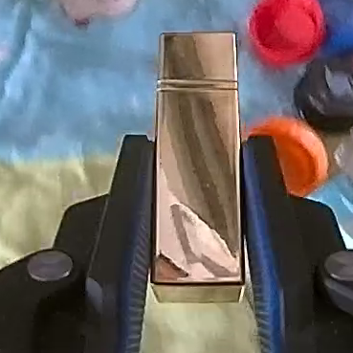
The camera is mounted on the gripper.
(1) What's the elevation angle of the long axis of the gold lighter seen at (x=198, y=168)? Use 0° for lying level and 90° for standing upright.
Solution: 5 deg
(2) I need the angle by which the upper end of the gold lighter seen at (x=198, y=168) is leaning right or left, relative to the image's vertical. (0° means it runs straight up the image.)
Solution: 0 deg
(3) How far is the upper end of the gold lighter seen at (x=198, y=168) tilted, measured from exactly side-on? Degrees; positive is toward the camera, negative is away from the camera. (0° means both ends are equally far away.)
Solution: -25
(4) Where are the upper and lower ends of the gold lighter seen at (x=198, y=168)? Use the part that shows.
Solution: (x=198, y=32) and (x=199, y=302)
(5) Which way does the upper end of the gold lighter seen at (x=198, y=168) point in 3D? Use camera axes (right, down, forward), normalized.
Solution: (0.02, -0.92, 0.39)
